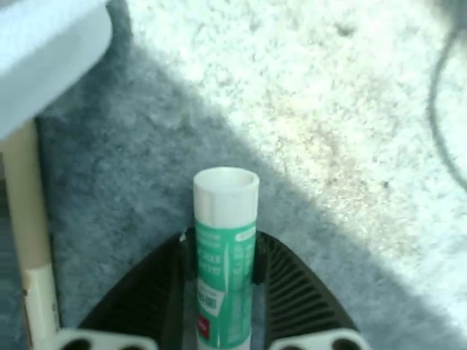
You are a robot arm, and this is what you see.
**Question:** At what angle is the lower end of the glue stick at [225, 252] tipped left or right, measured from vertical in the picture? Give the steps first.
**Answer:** Ends: lower [223, 349]; upper [226, 167]
Result: Left by 1°

